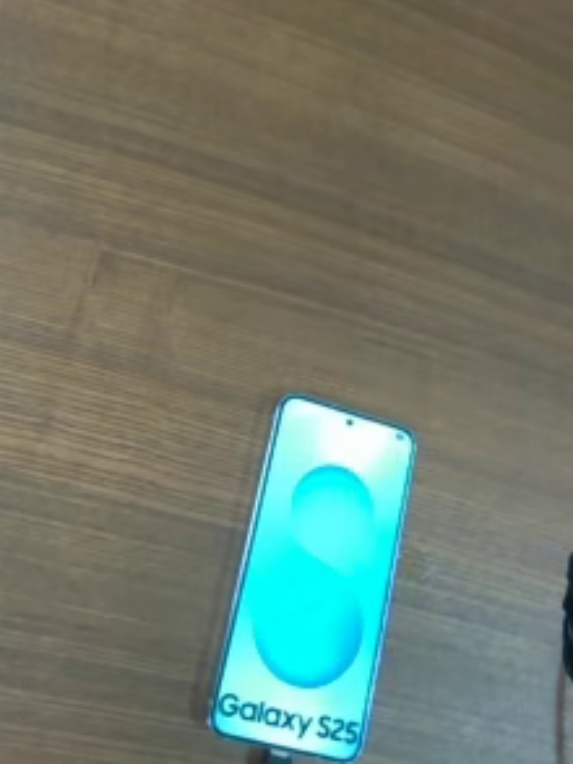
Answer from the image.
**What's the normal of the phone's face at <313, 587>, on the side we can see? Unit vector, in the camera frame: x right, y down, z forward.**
(0.36, -0.13, -0.92)

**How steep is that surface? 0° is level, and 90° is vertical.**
2 deg

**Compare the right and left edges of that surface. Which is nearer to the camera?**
left

